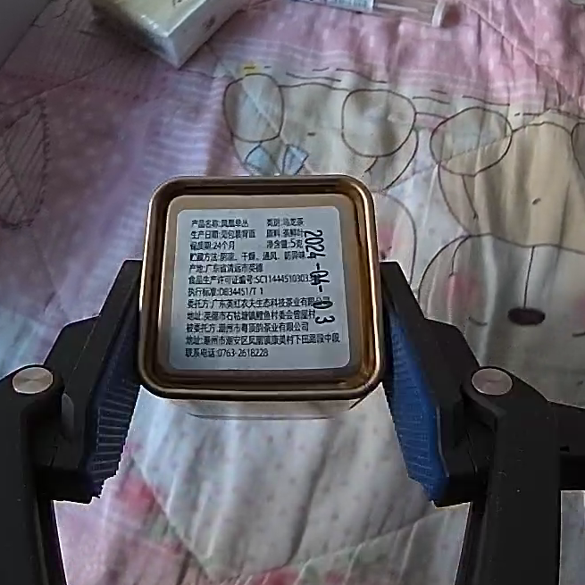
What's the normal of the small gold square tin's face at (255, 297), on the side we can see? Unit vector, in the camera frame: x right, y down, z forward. x=0.00, y=-0.28, z=-0.96
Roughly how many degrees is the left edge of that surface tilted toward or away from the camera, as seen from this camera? 3 deg away
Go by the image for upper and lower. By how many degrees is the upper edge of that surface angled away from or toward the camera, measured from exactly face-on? 16 deg away
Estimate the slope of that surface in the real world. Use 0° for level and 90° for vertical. 7 deg
